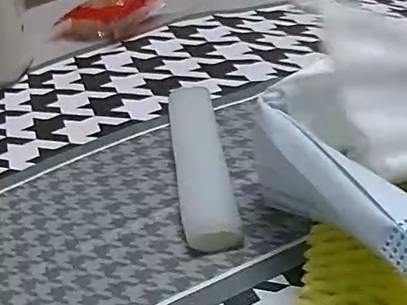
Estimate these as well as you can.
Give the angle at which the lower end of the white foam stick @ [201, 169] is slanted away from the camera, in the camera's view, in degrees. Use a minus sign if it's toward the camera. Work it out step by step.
Ends: lower [219, 253]; upper [187, 85]
Axis, upper to lower (right, down, forward): [0.13, 0.57, -0.81]
Result: -55
